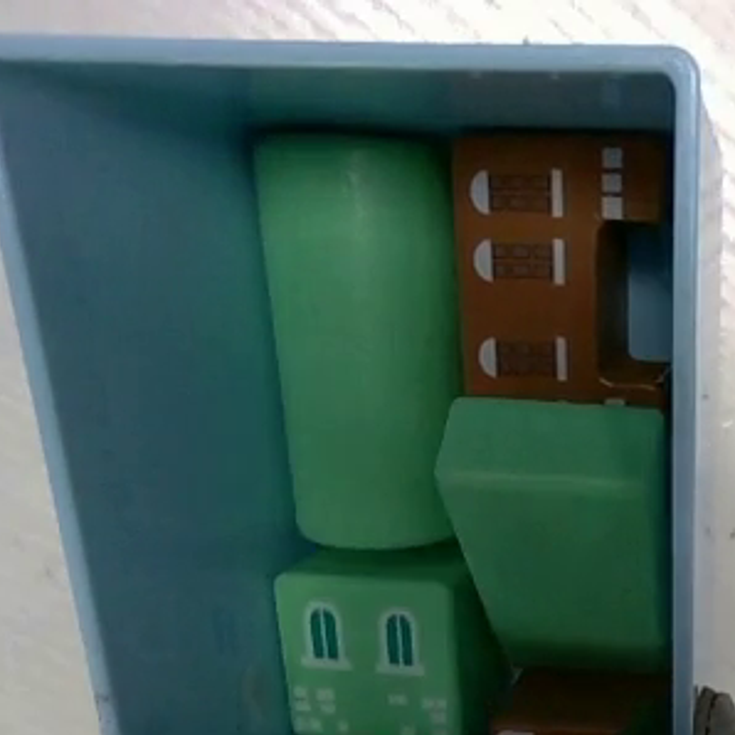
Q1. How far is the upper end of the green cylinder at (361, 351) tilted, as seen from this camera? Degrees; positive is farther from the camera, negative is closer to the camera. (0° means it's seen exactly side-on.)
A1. -7

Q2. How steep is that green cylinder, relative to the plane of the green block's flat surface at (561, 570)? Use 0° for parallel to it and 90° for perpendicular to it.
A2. 29°.

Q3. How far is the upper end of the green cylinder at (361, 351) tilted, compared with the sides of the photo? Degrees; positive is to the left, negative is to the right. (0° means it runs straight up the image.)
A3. 2

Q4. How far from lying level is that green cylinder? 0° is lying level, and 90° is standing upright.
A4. 2°.

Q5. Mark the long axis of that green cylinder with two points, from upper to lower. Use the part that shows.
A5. (353, 134) and (369, 549)

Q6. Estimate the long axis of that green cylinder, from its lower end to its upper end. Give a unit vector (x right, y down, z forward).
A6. x=0.00, y=-0.99, z=-0.13

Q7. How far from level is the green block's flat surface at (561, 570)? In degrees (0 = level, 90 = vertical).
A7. 33°.

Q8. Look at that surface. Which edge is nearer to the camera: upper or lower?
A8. Upper.

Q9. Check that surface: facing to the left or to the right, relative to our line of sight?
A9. Left.

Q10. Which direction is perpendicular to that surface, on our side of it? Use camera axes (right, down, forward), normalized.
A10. x=-0.32, y=0.59, z=-0.75

